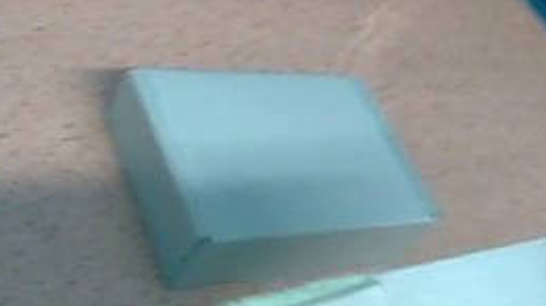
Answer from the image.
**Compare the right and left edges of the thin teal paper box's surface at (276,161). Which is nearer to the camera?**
left

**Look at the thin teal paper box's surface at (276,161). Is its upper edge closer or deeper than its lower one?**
deeper

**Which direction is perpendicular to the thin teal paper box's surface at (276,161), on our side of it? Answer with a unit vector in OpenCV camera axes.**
[0.47, -0.59, -0.65]

